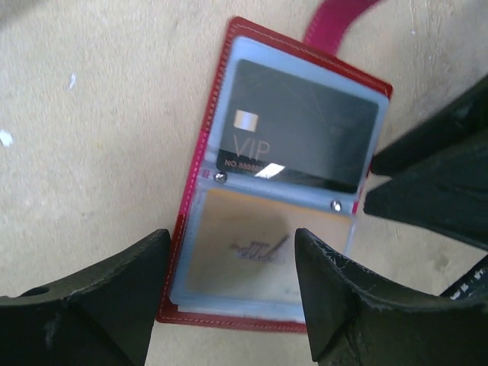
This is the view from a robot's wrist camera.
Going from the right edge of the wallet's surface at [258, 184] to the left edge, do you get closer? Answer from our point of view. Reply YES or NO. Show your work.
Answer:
Normal (right, down, forward): [0.28, 0.14, -0.95]
Result: YES
